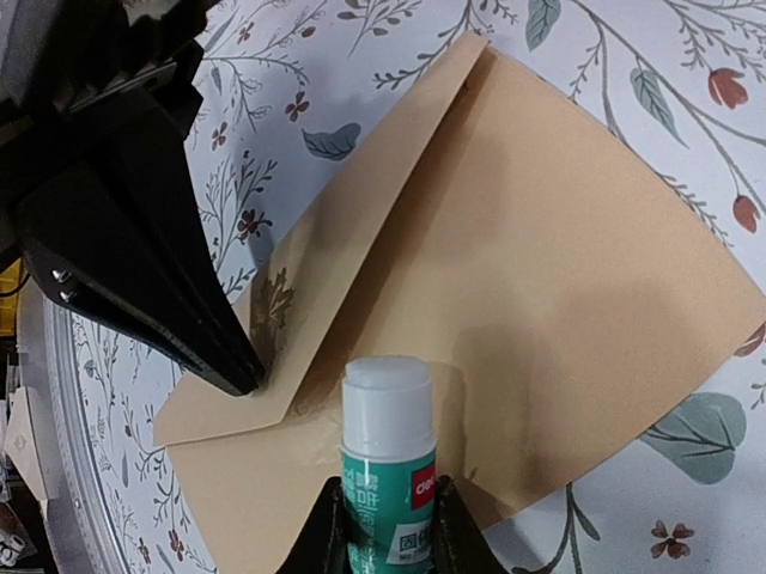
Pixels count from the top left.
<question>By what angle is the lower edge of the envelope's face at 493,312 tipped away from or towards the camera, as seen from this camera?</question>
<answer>Towards by 2 degrees</answer>
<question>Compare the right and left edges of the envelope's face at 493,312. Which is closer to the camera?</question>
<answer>Right</answer>
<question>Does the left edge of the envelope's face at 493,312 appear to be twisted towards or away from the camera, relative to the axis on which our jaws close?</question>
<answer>Away</answer>
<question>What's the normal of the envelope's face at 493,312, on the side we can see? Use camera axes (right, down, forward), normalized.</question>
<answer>[-0.55, -0.10, -0.83]</answer>
